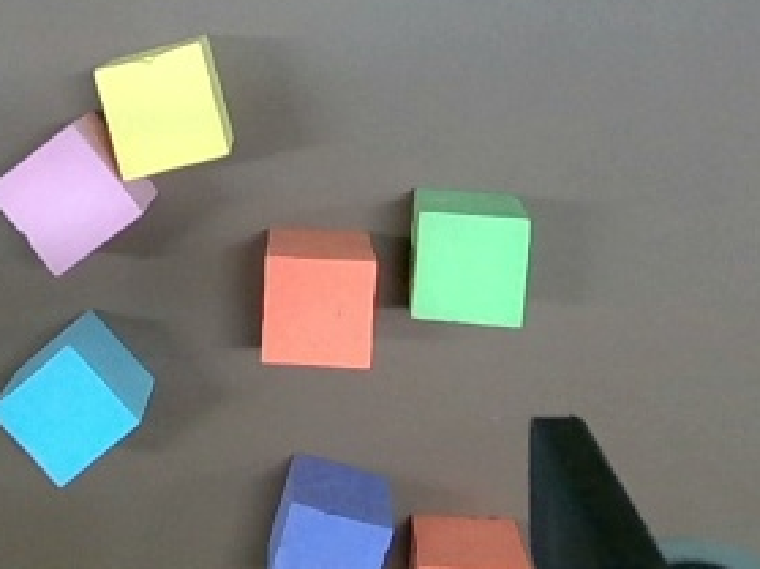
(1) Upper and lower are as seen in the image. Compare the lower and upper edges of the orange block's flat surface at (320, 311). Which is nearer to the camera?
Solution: upper
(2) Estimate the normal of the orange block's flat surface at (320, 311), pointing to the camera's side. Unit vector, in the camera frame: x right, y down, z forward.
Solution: x=0.04, y=0.28, z=-0.96
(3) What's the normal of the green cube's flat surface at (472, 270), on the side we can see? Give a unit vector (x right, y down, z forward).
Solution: x=0.03, y=0.28, z=-0.96
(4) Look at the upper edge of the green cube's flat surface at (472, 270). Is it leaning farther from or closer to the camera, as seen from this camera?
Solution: closer
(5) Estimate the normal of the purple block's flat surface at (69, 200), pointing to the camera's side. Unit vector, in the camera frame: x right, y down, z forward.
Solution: x=0.05, y=0.30, z=-0.95
